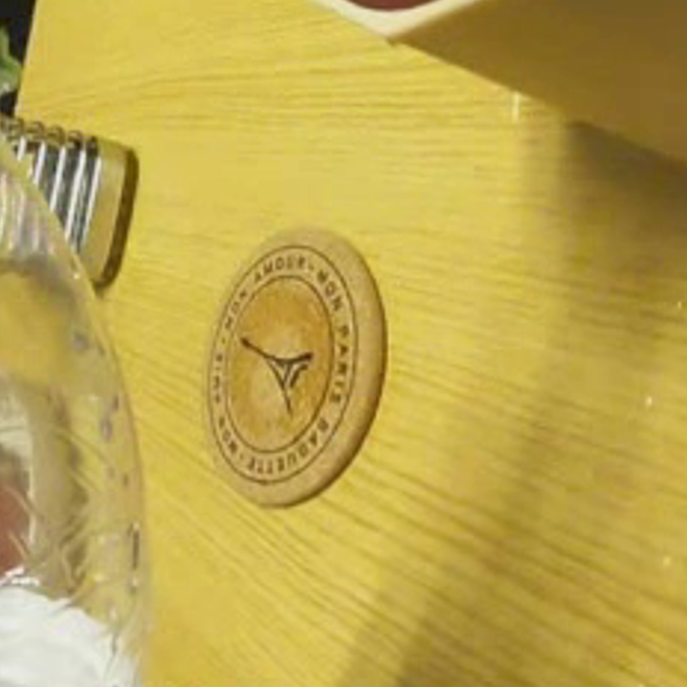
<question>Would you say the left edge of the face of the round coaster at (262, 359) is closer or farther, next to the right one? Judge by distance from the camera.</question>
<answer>farther</answer>
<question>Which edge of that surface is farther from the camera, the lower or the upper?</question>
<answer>the upper edge</answer>
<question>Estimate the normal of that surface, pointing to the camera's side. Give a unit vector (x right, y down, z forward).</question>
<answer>(-0.78, -0.19, -0.60)</answer>
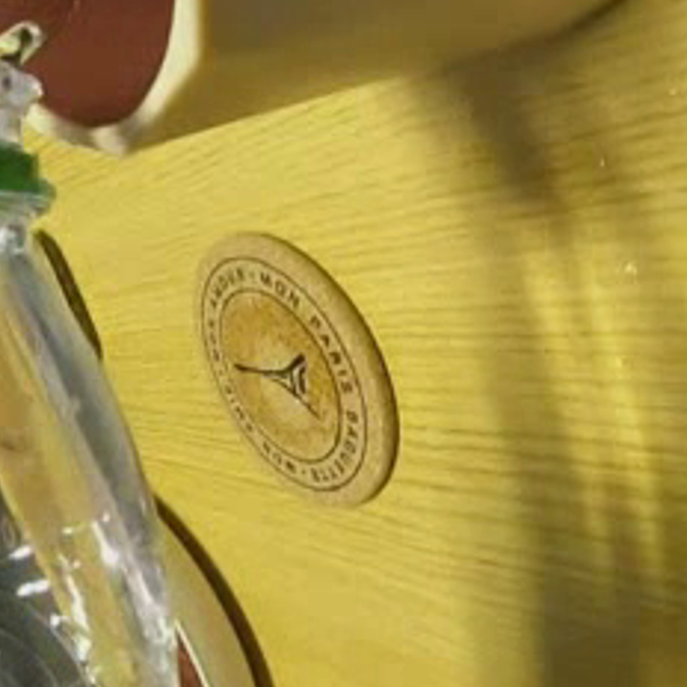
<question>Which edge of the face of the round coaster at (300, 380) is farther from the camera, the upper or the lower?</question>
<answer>the lower edge</answer>
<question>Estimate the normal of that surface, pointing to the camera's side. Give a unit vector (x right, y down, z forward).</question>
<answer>(-0.79, 0.31, -0.53)</answer>
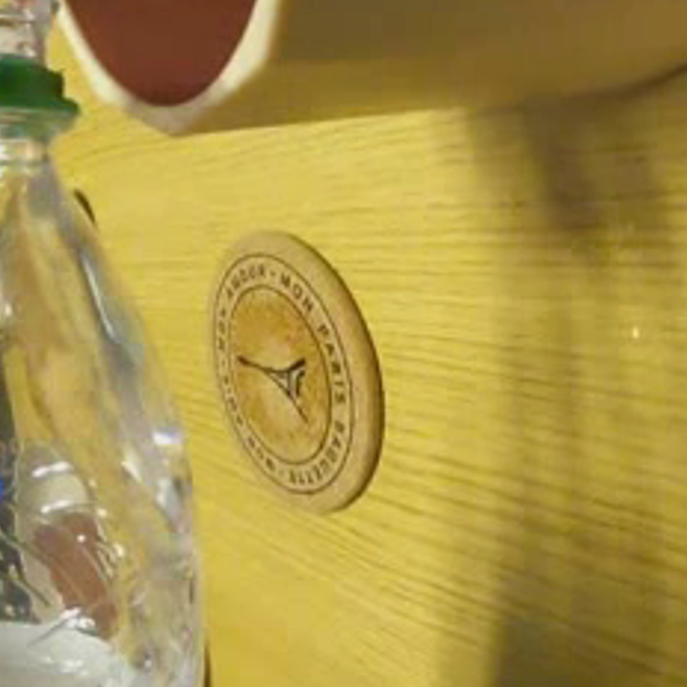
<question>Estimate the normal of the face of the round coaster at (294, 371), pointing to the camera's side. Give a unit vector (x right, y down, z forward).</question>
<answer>(-0.82, 0.17, -0.54)</answer>
